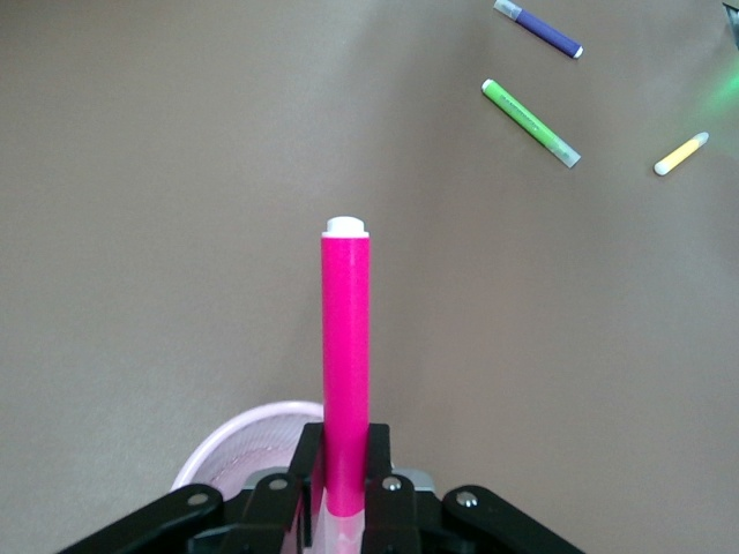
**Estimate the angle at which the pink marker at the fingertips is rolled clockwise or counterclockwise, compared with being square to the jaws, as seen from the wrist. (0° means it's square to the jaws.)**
CW by 3°

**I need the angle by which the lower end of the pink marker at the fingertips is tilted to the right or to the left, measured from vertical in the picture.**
Left by 1°

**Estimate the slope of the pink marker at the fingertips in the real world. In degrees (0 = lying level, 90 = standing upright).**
41°

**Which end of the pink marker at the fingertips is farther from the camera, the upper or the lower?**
Lower

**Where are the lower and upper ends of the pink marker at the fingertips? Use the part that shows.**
344,516 and 348,217

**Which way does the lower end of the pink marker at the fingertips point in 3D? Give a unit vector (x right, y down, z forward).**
[-0.02, 0.98, 0.21]

